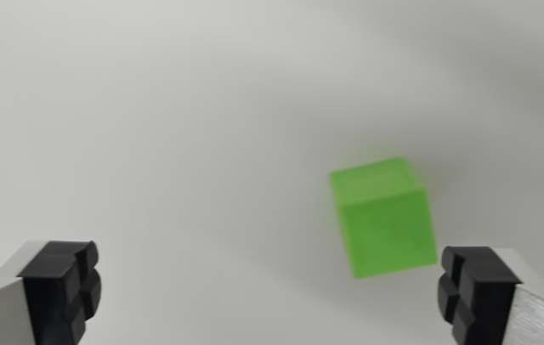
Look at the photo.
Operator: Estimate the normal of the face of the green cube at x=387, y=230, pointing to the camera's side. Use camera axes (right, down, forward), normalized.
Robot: x=-0.04, y=0.30, z=-0.95
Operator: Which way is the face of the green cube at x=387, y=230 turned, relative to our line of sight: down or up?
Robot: down
